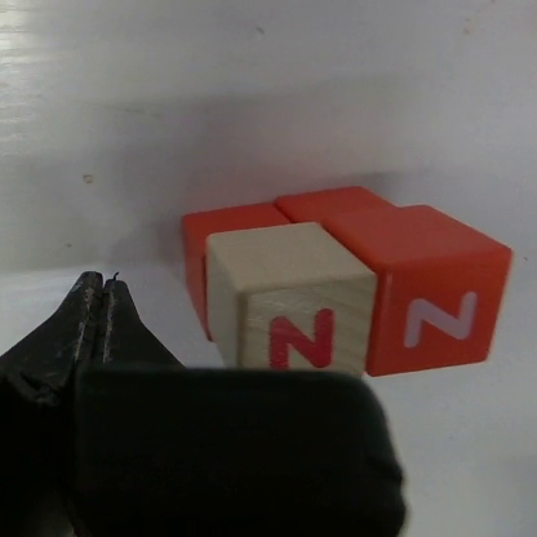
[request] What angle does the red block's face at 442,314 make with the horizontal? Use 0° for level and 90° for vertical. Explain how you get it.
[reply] Normal (right, down, forward): x=0.34, y=0.42, z=-0.84
Up: x=0.33, y=0.44, z=-0.83
Result: 1°
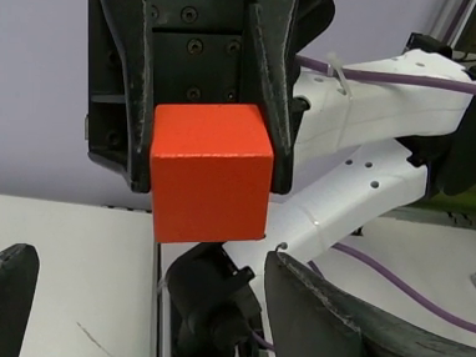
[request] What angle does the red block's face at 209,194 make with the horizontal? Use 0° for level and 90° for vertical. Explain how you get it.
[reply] Normal (right, down, forward): x=0.12, y=0.51, z=-0.85
Up: x=0.24, y=-0.81, z=-0.54
Result: 86°
